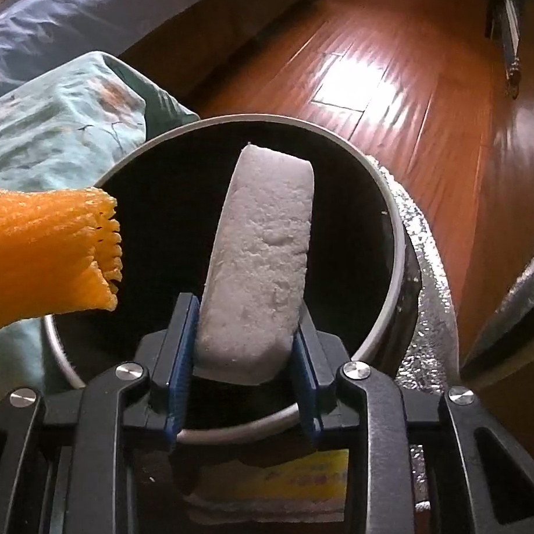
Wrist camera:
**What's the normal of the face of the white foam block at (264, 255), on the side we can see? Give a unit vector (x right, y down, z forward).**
x=0.24, y=-0.36, z=-0.90

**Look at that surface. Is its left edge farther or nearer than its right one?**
nearer

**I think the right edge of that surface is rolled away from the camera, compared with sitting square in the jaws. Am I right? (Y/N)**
Y

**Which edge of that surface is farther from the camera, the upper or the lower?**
the upper edge

